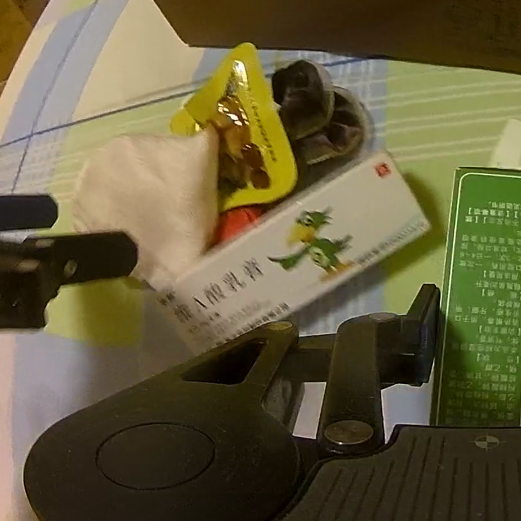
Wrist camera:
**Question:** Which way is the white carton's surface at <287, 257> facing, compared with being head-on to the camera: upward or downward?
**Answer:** Down

